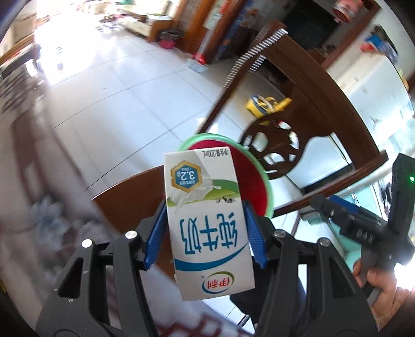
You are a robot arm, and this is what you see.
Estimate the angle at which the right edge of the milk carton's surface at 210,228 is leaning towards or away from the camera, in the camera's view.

away from the camera by 8 degrees

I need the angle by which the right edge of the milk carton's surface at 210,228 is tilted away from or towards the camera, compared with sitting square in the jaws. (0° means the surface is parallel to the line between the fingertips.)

away from the camera by 5 degrees

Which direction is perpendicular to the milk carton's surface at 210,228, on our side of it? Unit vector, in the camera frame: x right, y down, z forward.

[0.11, -0.39, -0.91]

